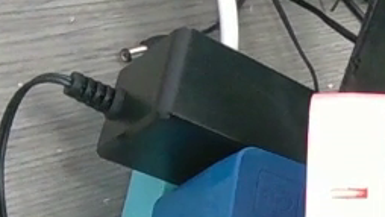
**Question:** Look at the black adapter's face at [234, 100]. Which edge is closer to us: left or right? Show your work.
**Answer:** Normal (right, down, forward): x=0.51, y=-0.33, z=-0.79
Result: The left edge

